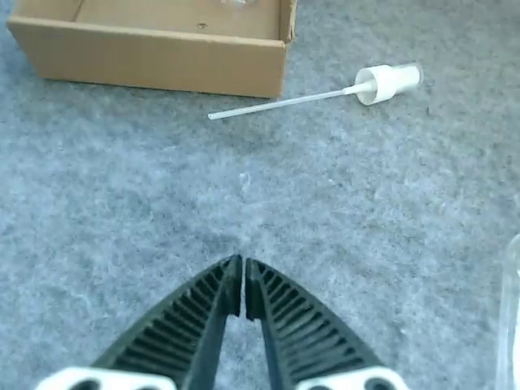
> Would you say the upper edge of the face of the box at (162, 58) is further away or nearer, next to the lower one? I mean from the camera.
nearer
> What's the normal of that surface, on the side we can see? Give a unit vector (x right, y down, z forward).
x=-0.05, y=0.87, z=-0.49
